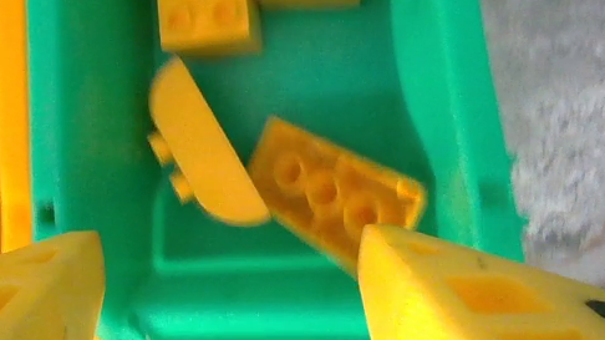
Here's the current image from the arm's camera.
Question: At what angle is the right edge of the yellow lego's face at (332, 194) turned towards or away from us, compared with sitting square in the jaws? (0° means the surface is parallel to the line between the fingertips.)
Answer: 28 degrees towards

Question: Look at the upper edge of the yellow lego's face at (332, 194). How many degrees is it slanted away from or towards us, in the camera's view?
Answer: 2 degrees away

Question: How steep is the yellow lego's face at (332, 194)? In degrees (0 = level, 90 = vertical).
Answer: 20 degrees

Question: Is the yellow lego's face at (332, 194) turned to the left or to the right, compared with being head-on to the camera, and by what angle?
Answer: 16 degrees left

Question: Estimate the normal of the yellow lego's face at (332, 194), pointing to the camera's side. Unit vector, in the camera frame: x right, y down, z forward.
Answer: x=-0.34, y=-0.07, z=-0.94

